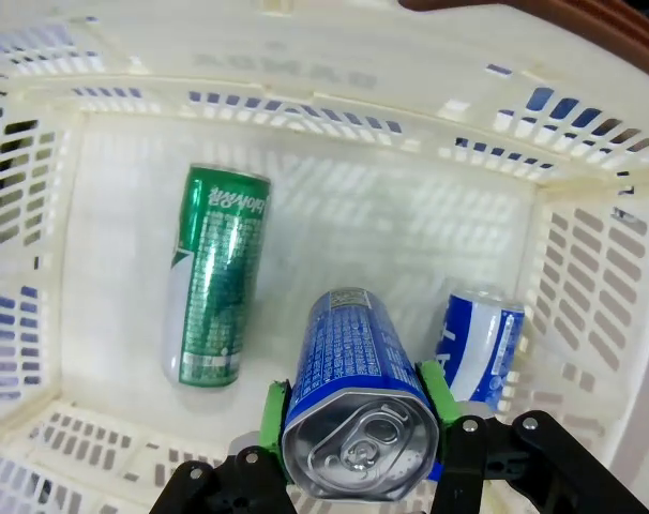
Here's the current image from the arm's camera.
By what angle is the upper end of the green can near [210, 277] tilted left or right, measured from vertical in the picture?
7 degrees right
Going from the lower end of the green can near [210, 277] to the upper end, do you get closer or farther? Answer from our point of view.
closer
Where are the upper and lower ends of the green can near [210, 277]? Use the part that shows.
[226, 167] and [201, 387]
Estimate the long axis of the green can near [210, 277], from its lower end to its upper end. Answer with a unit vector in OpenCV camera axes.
x=0.16, y=-0.98, z=-0.10
